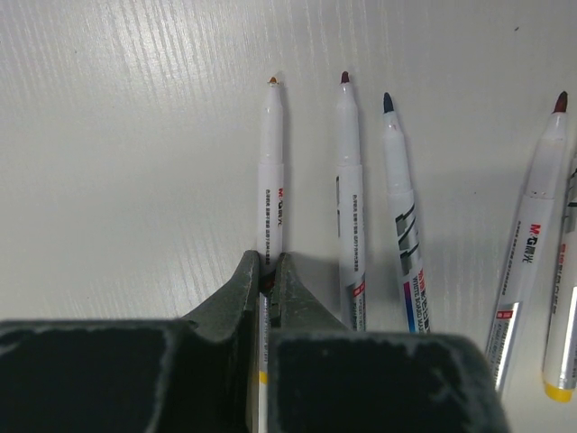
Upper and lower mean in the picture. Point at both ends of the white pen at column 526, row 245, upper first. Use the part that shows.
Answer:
column 565, row 92 and column 489, row 389
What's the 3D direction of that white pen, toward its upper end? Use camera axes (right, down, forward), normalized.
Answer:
[0.06, -0.97, -0.25]
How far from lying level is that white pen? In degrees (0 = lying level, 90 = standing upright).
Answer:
1°.
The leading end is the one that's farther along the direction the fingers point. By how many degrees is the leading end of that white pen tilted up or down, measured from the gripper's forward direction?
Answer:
55° up.
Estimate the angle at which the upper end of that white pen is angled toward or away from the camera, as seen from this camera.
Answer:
16° toward.
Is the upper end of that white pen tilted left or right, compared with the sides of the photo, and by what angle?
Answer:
14° right.
